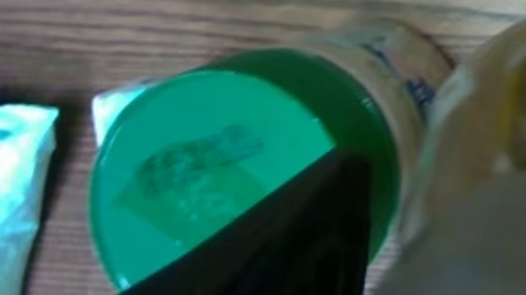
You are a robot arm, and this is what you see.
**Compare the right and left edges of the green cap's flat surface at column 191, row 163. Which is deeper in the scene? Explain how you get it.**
Normal (right, down, forward): (-0.53, 0.31, -0.79)
Result: left

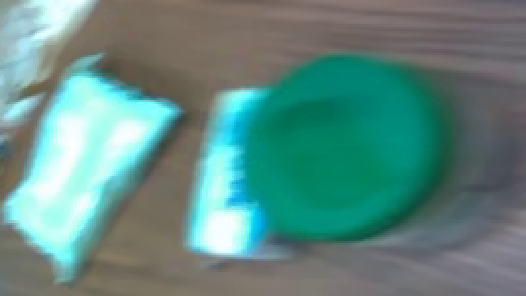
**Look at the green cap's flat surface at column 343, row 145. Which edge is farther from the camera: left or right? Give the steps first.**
Normal (right, down, forward): (-0.47, -0.14, -0.87)
Result: left

